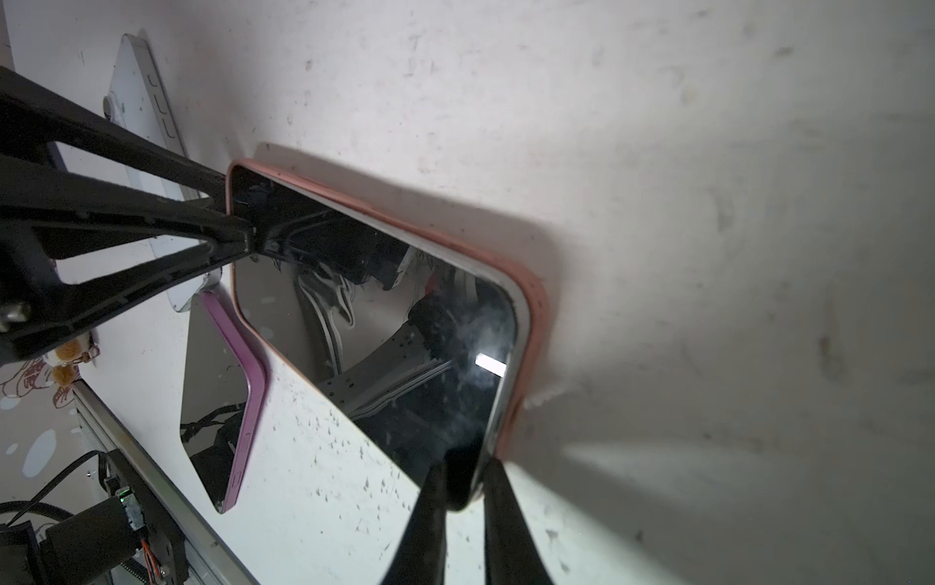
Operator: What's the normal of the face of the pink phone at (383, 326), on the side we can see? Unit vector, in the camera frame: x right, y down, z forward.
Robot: (-0.54, 0.20, -0.82)
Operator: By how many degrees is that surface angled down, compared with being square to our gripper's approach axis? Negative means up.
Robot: -14
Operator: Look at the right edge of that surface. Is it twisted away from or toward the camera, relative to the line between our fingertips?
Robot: Toward.
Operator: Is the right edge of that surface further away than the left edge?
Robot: No.
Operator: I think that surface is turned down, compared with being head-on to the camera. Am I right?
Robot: Yes.
